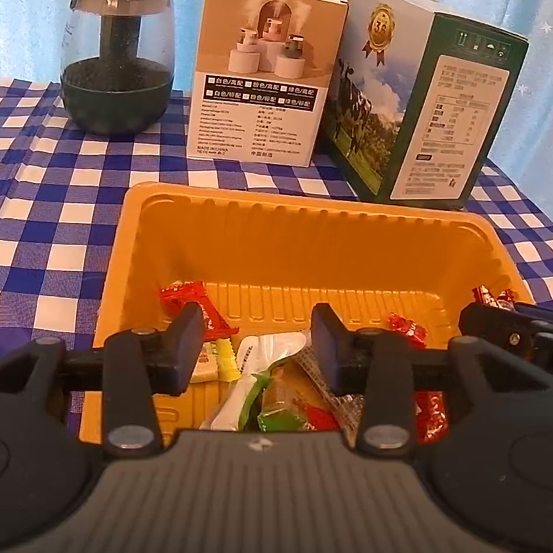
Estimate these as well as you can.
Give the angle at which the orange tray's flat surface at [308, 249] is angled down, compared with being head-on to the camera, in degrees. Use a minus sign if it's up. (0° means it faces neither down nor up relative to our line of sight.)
32
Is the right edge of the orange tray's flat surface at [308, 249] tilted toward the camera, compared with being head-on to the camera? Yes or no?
No
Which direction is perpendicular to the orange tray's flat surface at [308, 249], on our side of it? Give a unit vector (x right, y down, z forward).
[0.14, 0.58, -0.81]
